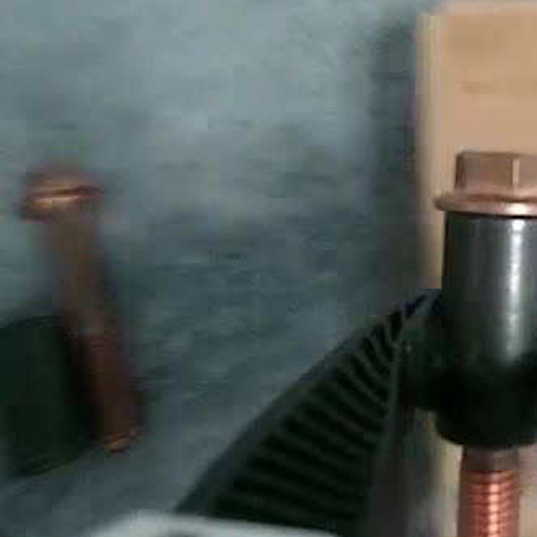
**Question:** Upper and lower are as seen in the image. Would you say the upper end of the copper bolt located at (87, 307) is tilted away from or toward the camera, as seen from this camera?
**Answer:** away

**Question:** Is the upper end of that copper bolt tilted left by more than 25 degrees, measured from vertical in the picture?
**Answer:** no

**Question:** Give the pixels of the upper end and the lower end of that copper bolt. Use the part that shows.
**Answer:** (53, 167) and (122, 448)

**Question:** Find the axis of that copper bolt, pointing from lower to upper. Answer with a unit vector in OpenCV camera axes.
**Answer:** [-0.30, -0.90, 0.31]

